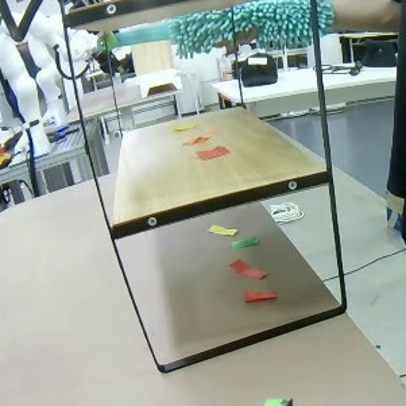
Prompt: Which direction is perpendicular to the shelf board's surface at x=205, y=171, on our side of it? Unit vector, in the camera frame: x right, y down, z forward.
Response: x=-0.20, y=-0.91, z=-0.35

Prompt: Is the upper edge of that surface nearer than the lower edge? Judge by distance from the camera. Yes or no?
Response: no

